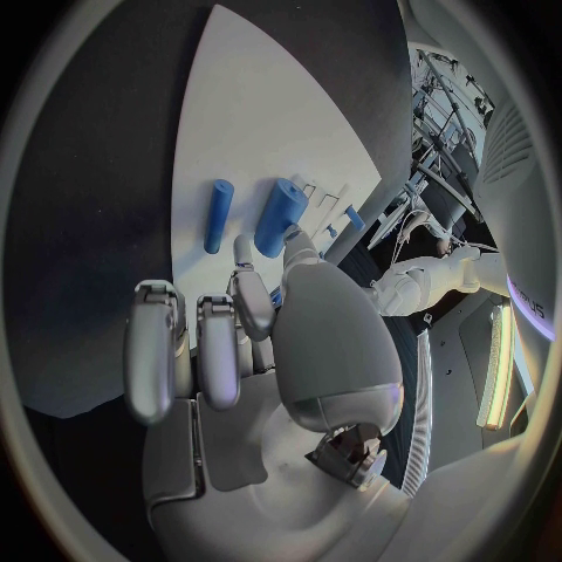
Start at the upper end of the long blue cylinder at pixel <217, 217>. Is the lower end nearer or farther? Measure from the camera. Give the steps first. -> Ends: lower <210, 253>; upper <225, 181>
Axis, upper to lower (right, down, forward): (-0.46, 0.58, 0.67)
Result: farther
